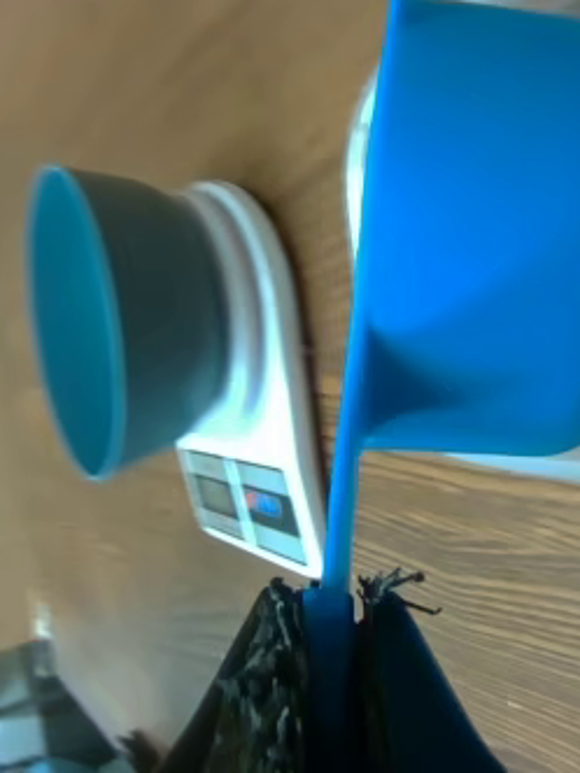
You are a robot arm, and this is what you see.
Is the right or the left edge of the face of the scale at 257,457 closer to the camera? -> right
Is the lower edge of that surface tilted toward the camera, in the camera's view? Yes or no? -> no
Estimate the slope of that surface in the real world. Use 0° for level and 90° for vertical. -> 5 deg
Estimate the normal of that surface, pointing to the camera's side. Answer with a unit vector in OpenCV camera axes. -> [-0.84, 0.24, -0.48]
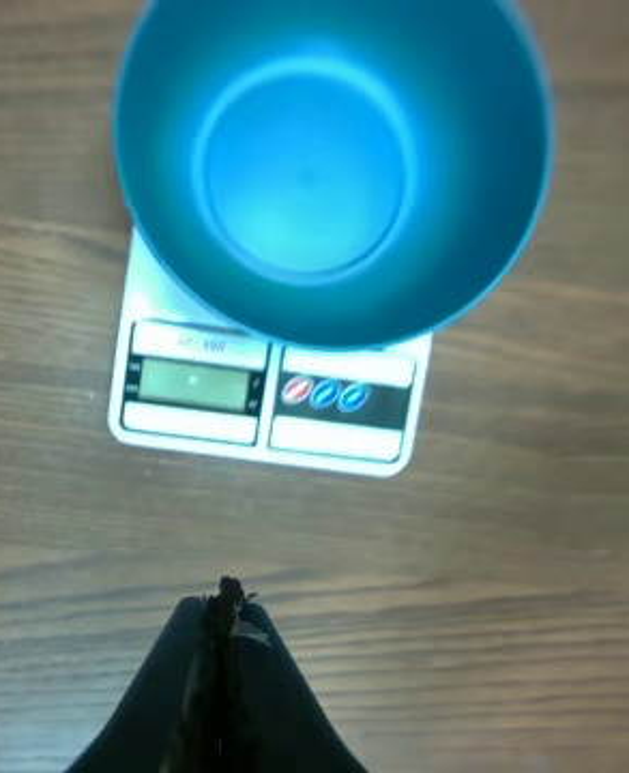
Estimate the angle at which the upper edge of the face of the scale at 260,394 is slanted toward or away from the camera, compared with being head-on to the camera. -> toward by 7 deg
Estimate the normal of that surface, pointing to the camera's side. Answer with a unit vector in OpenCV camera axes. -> [0.18, 0.11, -0.98]
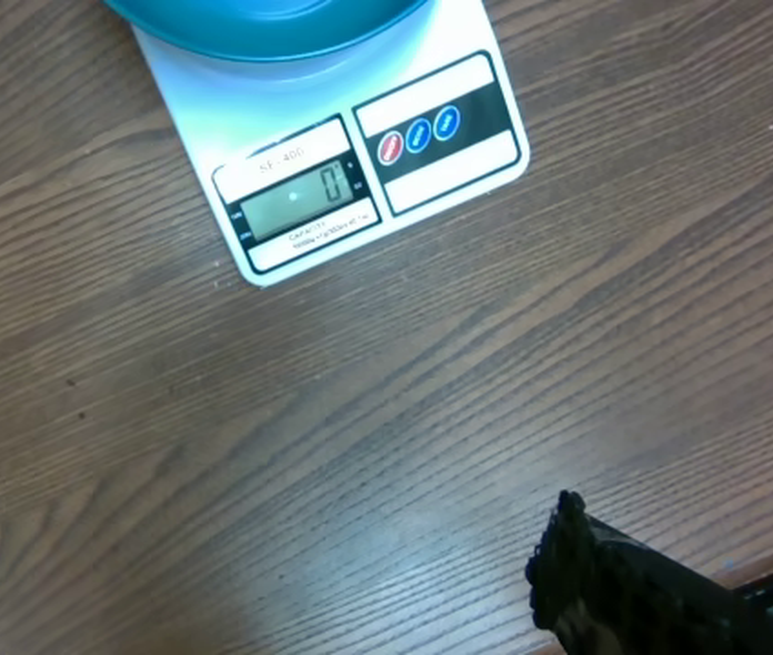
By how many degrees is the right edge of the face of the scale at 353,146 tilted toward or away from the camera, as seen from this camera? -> away by 8 deg
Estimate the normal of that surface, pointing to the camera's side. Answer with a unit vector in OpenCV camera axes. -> [0.19, 0.21, -0.96]
